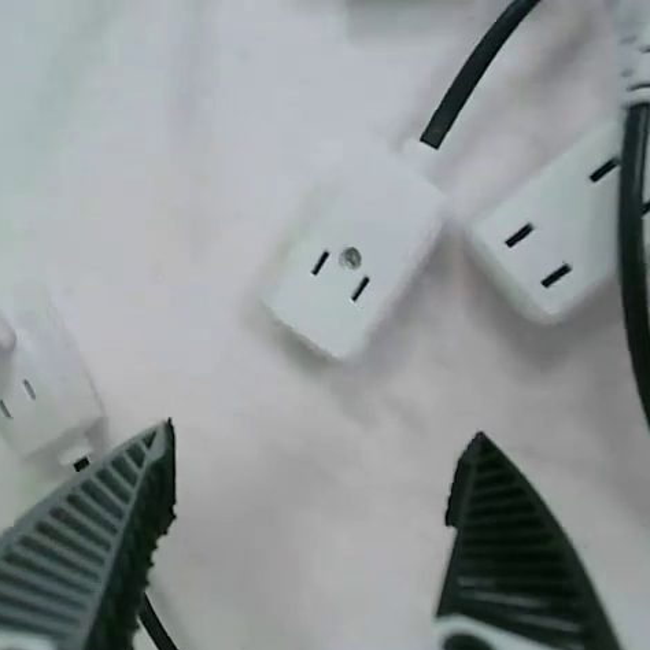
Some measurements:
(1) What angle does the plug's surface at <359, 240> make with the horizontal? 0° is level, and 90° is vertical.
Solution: 3°
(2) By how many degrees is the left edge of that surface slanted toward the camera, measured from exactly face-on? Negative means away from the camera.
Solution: -9
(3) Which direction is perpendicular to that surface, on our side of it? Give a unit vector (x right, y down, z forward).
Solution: [-0.20, 0.05, -0.98]
